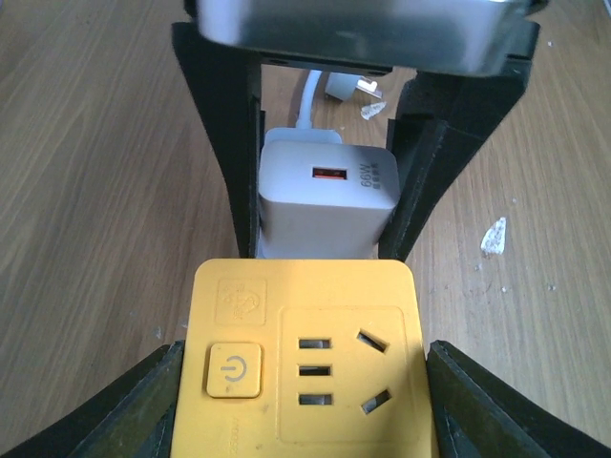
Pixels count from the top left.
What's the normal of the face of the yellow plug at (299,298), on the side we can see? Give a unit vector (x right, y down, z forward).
[0.04, -0.48, -0.88]
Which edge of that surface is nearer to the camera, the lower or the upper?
Lower
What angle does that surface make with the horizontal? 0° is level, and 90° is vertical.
3 deg
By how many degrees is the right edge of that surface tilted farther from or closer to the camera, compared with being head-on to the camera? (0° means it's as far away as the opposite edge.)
2 deg farther
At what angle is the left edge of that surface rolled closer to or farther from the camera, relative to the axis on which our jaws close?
3 deg closer
